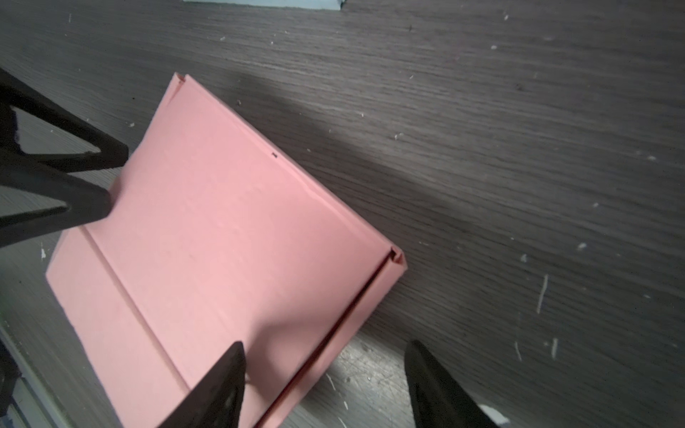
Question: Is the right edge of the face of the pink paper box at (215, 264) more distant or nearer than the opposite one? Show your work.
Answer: Normal (right, down, forward): [-0.29, -0.14, -0.95]
Result: Nearer

